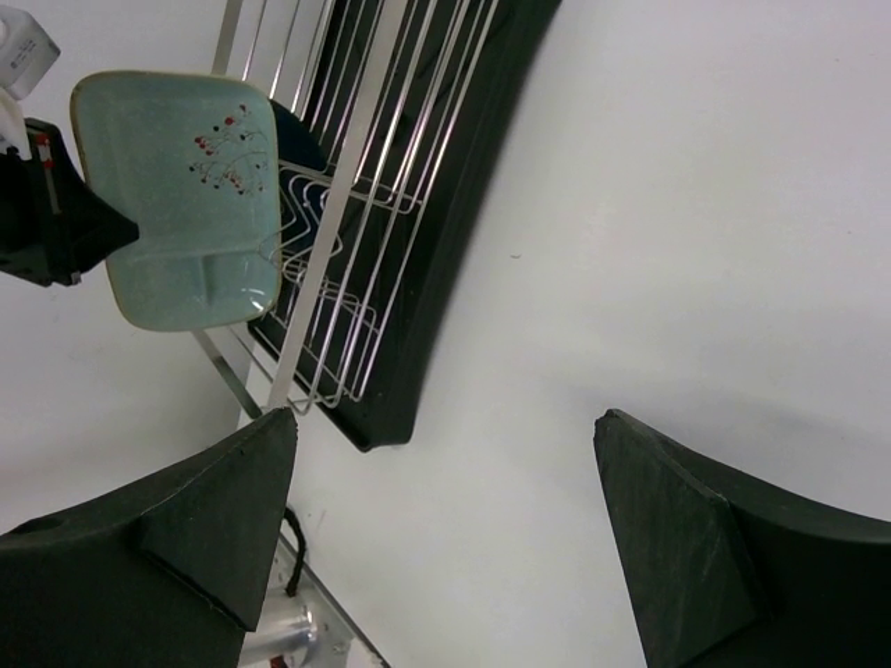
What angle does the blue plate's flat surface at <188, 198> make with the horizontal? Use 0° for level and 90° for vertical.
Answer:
83 deg
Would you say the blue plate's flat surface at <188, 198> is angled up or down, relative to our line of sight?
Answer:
down
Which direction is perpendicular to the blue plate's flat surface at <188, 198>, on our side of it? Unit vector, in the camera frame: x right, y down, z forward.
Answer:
[0.49, 0.40, -0.77]
